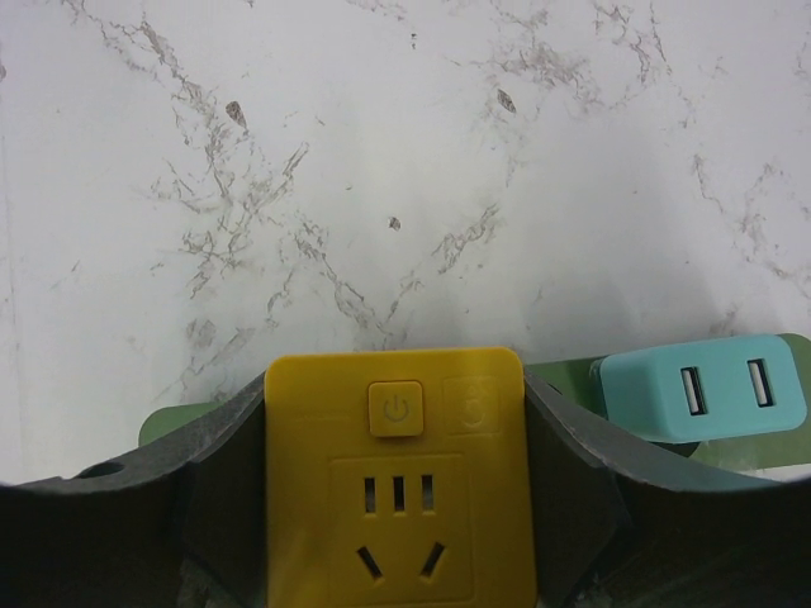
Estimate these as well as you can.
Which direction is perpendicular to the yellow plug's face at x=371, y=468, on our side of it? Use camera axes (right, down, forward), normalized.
x=0.04, y=-0.26, z=-0.97

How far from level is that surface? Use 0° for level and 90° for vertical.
4 degrees.

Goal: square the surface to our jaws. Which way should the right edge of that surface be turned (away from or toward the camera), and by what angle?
Turn it 2 degrees toward the camera.

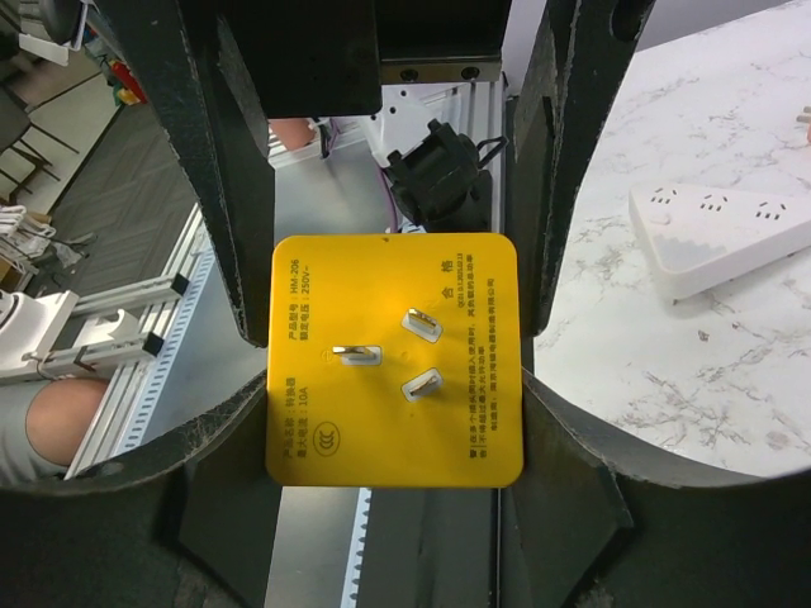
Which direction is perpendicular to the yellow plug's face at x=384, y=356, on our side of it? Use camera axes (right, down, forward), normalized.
x=-0.04, y=-0.17, z=-0.98

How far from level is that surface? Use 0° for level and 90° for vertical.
34 degrees.

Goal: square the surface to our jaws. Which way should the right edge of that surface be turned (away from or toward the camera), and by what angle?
Turn it 2 degrees away from the camera.

